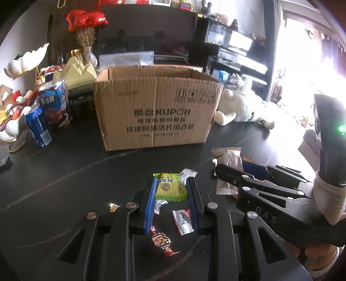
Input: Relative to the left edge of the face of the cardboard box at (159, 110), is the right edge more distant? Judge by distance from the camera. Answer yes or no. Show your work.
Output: Normal (right, down, forward): (0.24, 0.68, -0.69)
Result: yes
